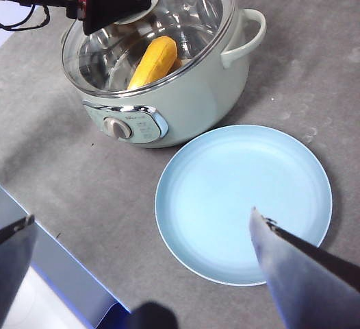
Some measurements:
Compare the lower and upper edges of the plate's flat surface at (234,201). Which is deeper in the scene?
Upper
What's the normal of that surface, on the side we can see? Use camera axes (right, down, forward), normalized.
(-0.27, -0.46, -0.85)
